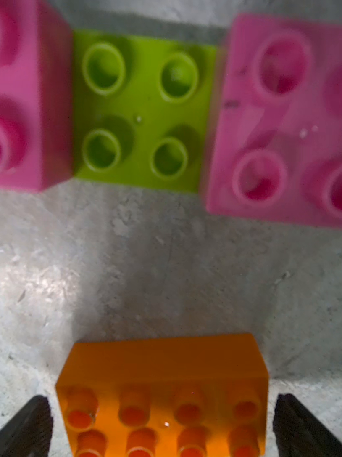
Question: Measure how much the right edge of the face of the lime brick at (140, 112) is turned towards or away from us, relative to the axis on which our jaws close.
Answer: towards by 2°

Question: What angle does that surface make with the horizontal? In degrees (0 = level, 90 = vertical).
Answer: 1°

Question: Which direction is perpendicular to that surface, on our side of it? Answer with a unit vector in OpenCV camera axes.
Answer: [0.01, 0.31, -0.95]

